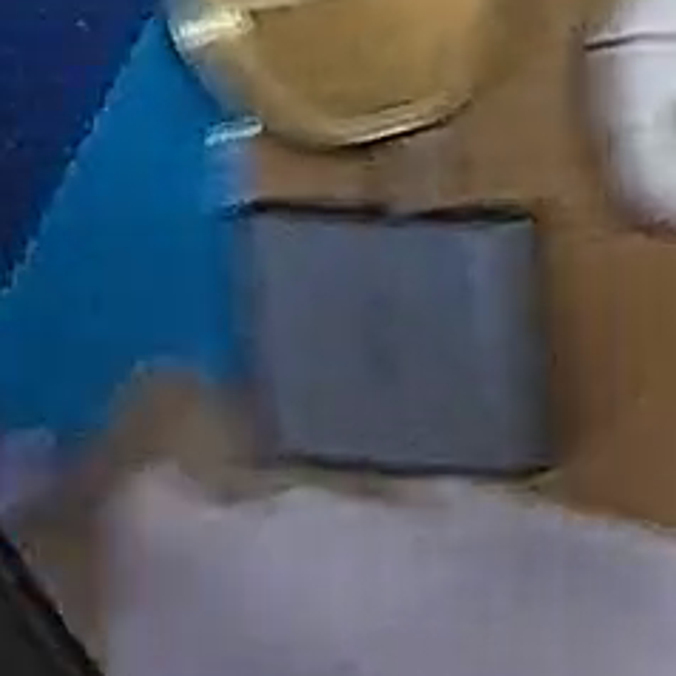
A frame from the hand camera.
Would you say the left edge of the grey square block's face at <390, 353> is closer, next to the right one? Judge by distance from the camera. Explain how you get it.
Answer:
Normal (right, down, forward): x=-0.33, y=0.19, z=-0.93
Result: Nope
